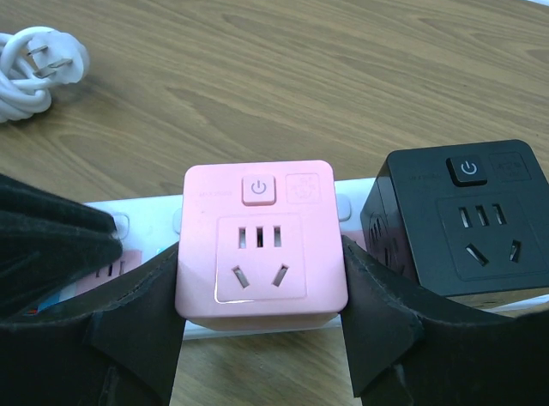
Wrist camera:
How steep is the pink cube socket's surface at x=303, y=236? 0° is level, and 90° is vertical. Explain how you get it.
Normal (right, down, forward): x=0.01, y=-0.28, z=-0.96
Up: x=-0.05, y=-0.38, z=-0.93
Result: 7°
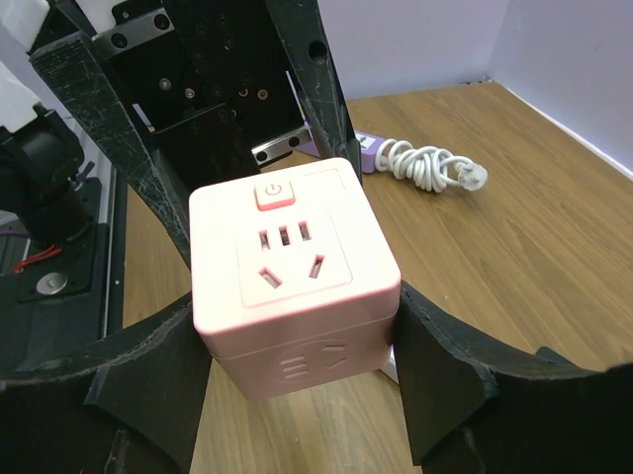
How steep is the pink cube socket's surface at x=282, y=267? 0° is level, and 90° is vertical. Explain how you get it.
Normal (right, down, forward): x=-0.03, y=-0.60, z=-0.80
Up: x=0.02, y=-0.69, z=-0.72
Result: 8°
